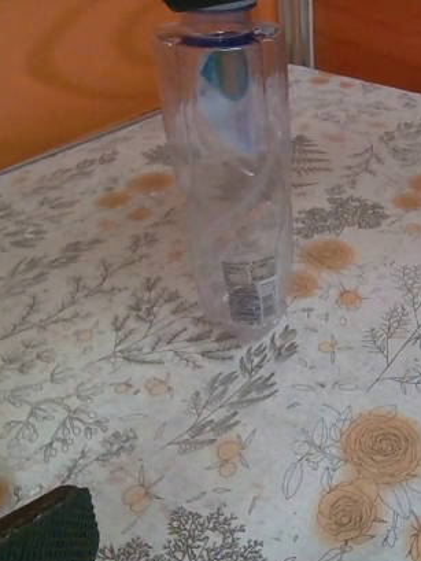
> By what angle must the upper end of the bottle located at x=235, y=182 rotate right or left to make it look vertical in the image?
turn it 5 degrees right
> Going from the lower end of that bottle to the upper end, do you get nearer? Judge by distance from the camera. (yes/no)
yes
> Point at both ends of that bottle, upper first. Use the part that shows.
x=220, y=0 and x=248, y=339
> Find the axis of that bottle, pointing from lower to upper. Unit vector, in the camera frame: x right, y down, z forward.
[-0.10, -0.85, -0.51]
